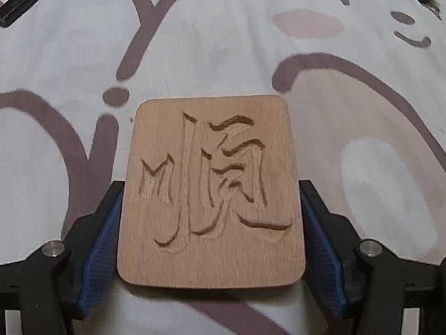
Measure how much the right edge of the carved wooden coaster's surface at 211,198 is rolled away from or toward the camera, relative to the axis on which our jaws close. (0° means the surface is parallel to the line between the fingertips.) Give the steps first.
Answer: Normal (right, down, forward): x=-0.02, y=-0.44, z=-0.90
Line between the fingertips: x=1.00, y=0.00, z=0.06
Result: toward by 4°
